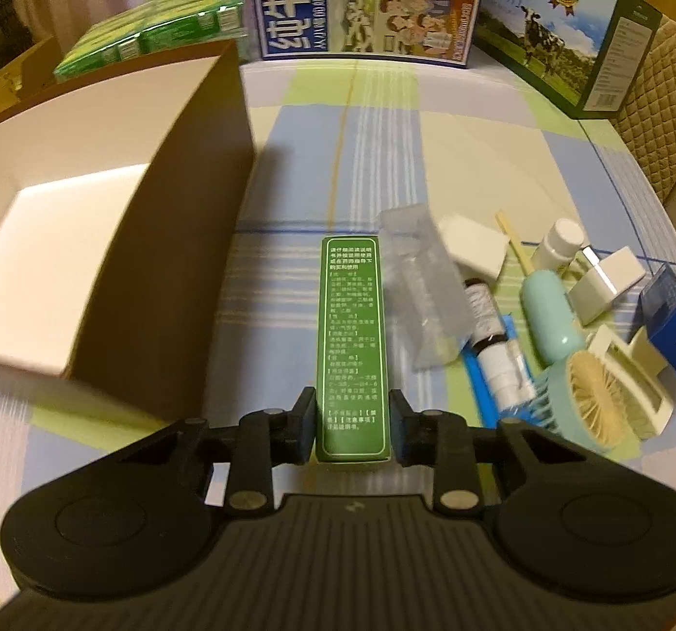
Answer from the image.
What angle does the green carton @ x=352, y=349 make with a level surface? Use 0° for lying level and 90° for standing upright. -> 3°
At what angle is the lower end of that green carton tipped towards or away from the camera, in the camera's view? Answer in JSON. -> {"direction": "towards", "degrees": 25}
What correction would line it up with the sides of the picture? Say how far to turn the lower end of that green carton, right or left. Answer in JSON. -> {"turn": "none", "degrees": 0}
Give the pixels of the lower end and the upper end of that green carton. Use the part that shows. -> x=353, y=462 and x=351, y=236
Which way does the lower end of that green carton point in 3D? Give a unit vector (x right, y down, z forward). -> [-0.01, 0.88, -0.47]
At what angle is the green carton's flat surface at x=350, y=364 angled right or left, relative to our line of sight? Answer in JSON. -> {"direction": "left", "degrees": 1}
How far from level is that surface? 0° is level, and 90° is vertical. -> 3°
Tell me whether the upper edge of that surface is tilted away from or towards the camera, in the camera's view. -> away
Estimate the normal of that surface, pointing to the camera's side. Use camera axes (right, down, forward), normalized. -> [-0.05, -0.47, -0.88]
